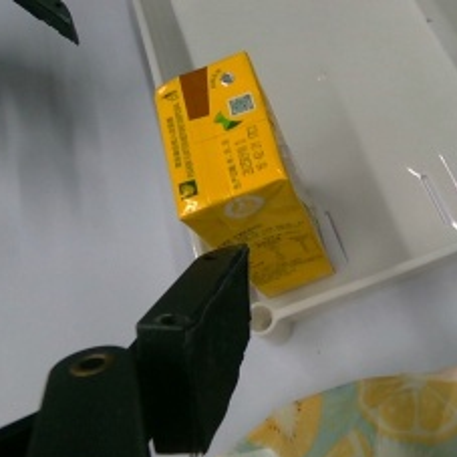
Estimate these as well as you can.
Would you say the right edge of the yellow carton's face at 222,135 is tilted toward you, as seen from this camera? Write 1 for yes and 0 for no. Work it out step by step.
Normal (right, down, forward): (-0.36, -0.41, -0.84)
Result: 1
